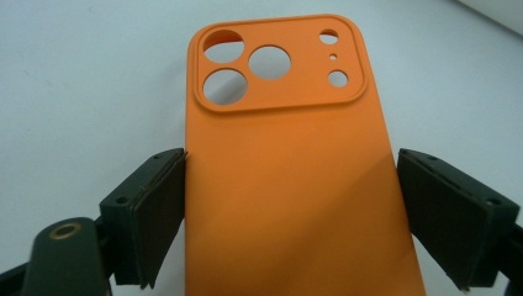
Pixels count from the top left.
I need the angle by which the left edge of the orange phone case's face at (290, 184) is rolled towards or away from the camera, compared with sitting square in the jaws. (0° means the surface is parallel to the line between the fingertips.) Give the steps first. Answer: Normal (right, down, forward): [-0.01, -0.29, -0.96]
Line between the fingertips: [1.00, 0.00, 0.00]
Result: 0 degrees
